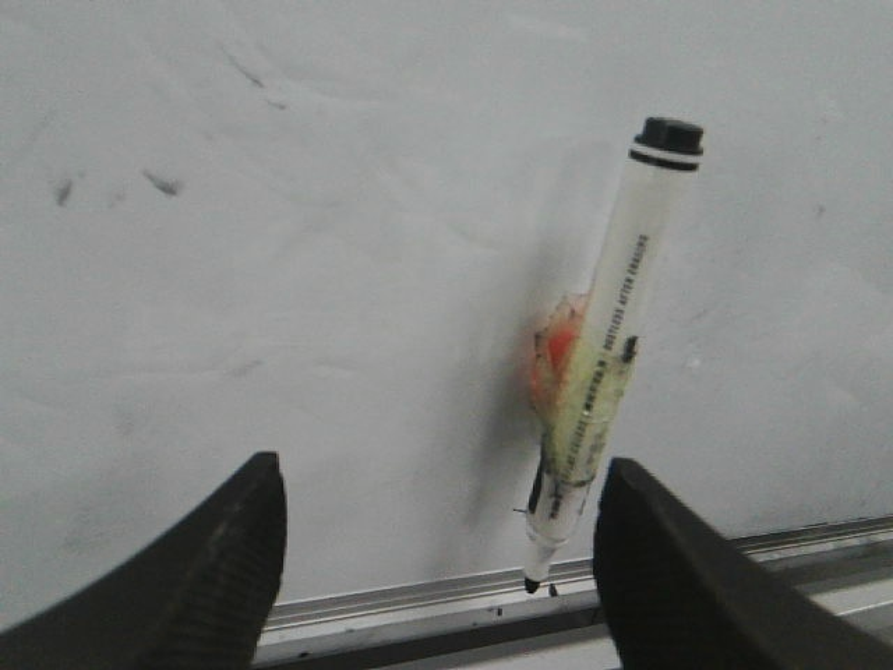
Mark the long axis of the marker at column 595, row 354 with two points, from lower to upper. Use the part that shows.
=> column 527, row 591 and column 664, row 118
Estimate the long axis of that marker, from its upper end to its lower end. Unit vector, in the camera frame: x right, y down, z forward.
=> [-0.19, 0.90, 0.39]
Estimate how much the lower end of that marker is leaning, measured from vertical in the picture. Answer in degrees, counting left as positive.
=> 16
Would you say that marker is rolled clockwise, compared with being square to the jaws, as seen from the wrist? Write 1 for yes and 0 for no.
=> 1
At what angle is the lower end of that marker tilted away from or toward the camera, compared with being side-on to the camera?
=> Away from the camera by 24°
